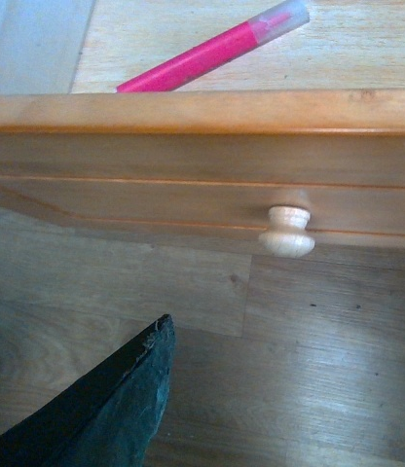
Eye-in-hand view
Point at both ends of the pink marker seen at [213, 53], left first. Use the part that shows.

[121, 98] and [306, 9]

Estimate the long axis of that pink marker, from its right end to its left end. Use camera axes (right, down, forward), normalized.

(-0.87, 0.40, 0.27)

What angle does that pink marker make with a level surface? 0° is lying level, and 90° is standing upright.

1 degree

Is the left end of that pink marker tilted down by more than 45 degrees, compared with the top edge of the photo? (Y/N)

N

